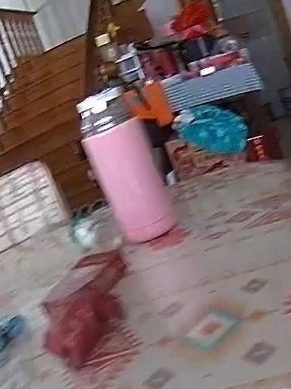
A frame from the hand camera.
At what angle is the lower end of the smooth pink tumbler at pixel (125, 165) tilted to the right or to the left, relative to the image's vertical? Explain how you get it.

Ends: lower (154, 238); upper (97, 93)
Result: 21° to the right.

